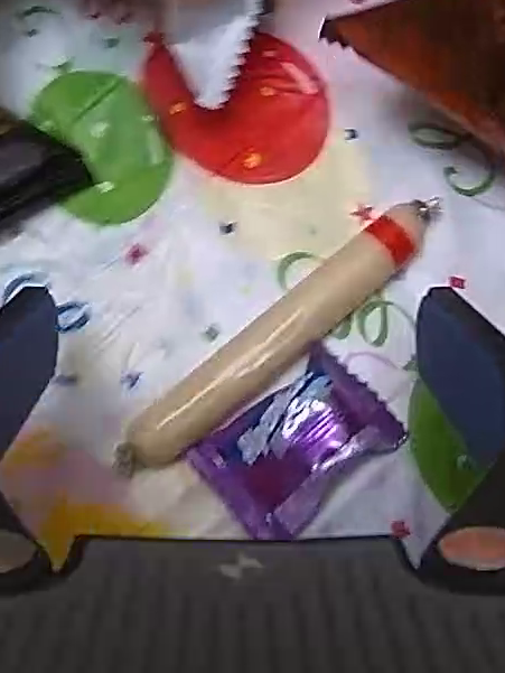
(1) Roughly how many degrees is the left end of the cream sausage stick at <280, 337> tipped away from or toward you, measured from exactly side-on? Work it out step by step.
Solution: Ends: left <119, 468>; right <436, 199>
Axis, right to left (right, down, forward): (-0.76, 0.65, -0.05)
Result: Toward me by 5 degrees
